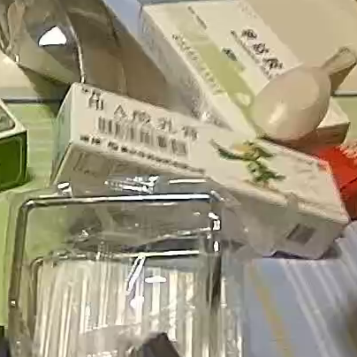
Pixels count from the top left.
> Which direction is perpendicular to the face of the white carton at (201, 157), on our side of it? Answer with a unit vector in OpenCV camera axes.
[0.42, -0.68, -0.60]
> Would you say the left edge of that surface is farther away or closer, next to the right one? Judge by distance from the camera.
closer
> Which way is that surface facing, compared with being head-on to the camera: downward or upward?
up
